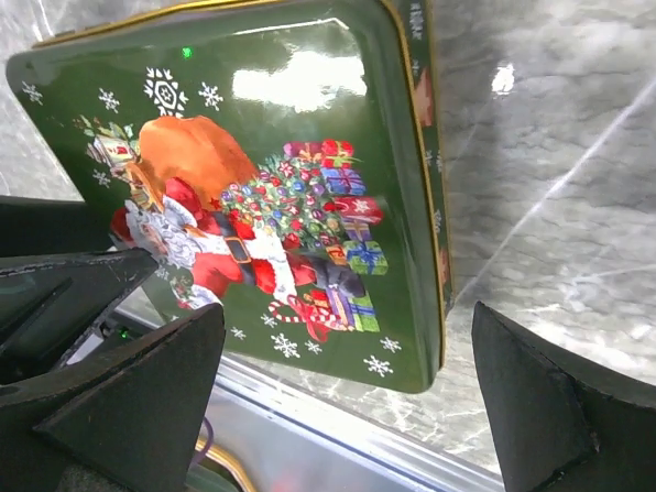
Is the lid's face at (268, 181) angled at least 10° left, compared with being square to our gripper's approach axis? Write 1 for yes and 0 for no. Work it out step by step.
Normal (right, down, forward): x=-0.44, y=0.59, z=-0.68
Fingers: x=0.06, y=-0.74, z=0.67
Result: 1

